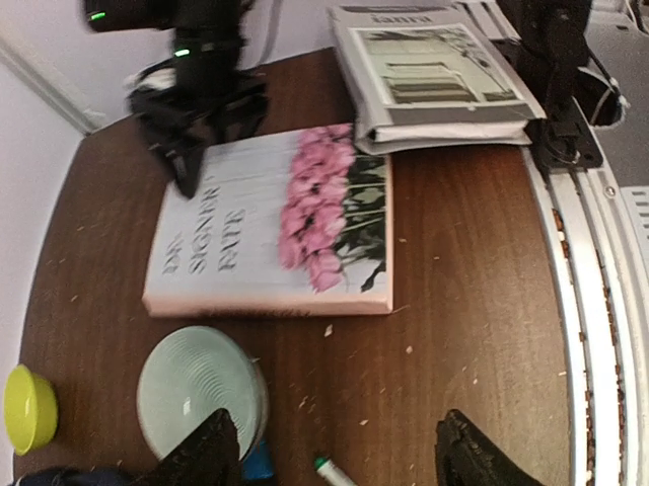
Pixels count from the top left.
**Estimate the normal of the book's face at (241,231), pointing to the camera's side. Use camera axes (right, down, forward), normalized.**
[-0.29, -0.38, -0.88]

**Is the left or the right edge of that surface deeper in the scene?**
the left edge

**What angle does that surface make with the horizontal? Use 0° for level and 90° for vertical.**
1°

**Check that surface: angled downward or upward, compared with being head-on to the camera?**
upward

